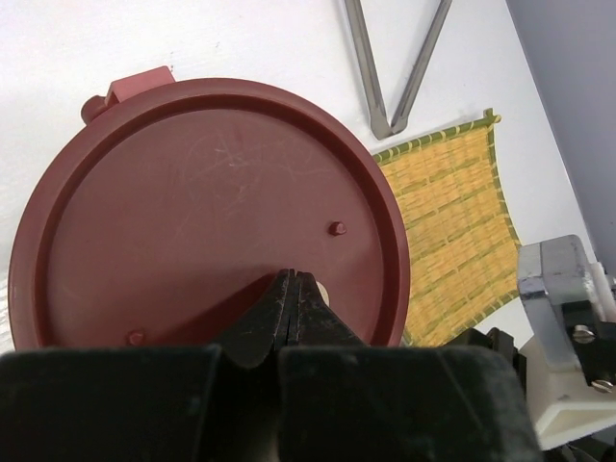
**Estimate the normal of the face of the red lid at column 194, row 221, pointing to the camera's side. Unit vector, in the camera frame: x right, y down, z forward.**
(0.42, -0.06, -0.91)

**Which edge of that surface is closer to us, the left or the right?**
left

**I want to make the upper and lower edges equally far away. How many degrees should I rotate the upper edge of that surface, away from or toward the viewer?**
turn it toward the viewer by 5 degrees

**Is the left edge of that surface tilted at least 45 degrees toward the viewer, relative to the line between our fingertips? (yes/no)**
no

